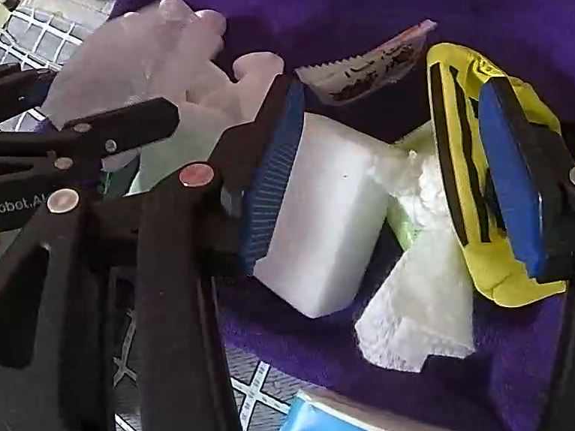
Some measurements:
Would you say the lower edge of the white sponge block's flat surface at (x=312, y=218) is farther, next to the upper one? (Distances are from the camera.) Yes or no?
yes
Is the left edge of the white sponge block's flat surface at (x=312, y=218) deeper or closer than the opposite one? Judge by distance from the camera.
deeper
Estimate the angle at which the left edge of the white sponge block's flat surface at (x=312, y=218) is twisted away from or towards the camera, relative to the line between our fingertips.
away by 30°
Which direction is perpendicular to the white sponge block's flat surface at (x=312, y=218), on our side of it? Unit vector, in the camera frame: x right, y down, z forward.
x=-0.68, y=0.10, z=-0.73
